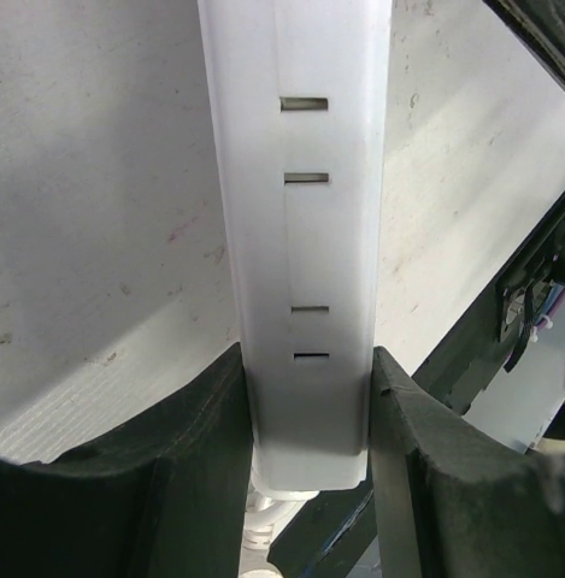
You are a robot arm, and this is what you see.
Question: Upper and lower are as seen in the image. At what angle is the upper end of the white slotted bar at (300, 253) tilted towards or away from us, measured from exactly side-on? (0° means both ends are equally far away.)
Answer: towards by 36°

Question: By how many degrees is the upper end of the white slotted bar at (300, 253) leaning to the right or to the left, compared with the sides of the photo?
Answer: left by 2°

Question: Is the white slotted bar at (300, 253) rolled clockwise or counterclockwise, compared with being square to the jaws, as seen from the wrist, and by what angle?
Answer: 0°

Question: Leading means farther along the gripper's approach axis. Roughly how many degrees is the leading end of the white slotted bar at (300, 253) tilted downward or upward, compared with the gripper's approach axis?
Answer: up by 73°

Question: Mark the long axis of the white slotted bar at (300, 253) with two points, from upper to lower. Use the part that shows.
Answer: (289, 0) and (311, 490)

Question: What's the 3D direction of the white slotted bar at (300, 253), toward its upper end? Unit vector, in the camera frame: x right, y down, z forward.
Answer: (-0.06, -0.84, -0.54)

